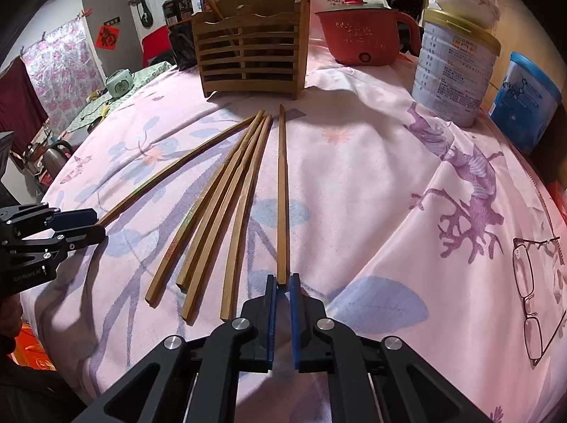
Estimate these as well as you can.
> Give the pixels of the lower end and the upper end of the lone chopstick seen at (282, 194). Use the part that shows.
(283, 285) and (282, 104)
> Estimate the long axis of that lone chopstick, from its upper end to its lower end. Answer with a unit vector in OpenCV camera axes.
x=0.01, y=0.81, z=-0.58
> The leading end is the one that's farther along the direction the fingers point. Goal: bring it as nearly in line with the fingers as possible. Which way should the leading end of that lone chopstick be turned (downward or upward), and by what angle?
Turn it down by 43 degrees.
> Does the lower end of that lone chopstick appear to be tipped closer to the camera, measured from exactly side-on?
Yes.
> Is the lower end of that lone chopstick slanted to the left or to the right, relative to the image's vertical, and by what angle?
0 degrees.
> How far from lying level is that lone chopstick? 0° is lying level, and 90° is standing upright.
0 degrees.
